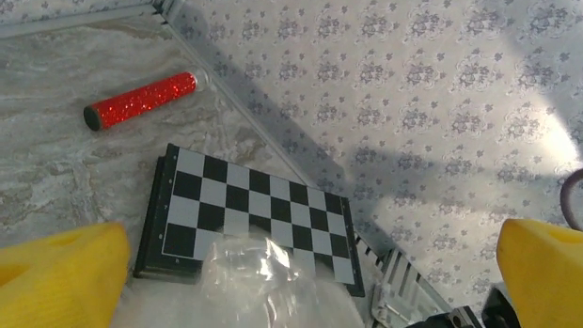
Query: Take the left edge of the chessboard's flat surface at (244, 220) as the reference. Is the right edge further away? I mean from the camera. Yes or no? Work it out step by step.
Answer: Normal (right, down, forward): [0.57, -0.48, -0.67]
Result: yes
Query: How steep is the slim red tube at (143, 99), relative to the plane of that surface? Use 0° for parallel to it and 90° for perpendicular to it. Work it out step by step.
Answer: Ends: right (196, 79); left (85, 122)
Axis, left to right (right, down, forward): [0.49, -0.45, 0.74]
Other normal: [0.57, -0.48, -0.67]
Result: 0 deg
